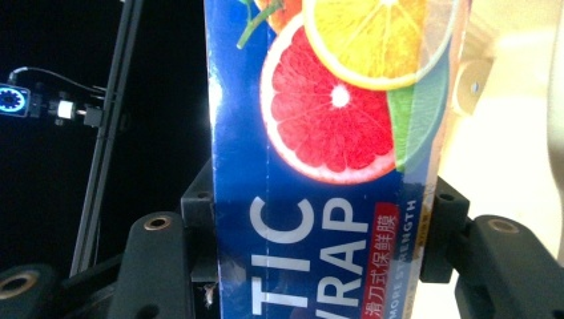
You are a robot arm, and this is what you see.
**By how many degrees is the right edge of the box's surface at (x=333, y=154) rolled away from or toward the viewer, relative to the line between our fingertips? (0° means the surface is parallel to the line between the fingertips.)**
toward the viewer by 8 deg

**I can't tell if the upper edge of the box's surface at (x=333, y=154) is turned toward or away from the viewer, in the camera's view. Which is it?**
toward the viewer

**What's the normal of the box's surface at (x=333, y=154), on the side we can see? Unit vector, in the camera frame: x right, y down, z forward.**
[-0.13, 0.30, -0.95]

